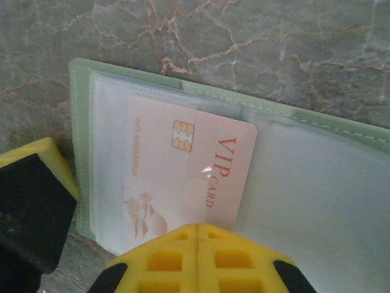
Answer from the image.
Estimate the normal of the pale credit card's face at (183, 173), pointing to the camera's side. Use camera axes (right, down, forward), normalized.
(-0.43, 0.24, -0.87)
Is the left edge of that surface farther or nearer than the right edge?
farther
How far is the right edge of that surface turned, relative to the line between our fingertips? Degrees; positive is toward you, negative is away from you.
25
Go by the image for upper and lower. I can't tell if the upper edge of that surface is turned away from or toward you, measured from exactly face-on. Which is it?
toward
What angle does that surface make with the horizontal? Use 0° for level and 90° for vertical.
2°
